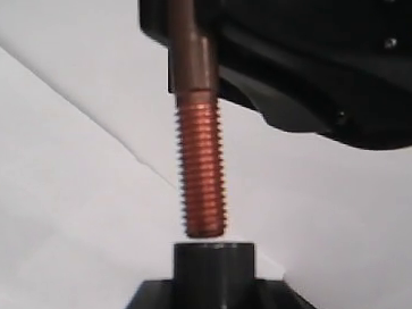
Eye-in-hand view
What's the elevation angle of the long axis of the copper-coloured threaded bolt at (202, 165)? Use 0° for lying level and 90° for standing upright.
42°
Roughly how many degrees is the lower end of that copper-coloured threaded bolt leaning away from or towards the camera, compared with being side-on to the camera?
2° away
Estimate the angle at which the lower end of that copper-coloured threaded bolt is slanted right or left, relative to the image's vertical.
4° right
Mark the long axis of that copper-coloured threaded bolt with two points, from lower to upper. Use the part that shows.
(207, 238) and (197, 92)
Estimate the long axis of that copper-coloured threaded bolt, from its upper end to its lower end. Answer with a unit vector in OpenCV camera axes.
x=0.07, y=1.00, z=0.01
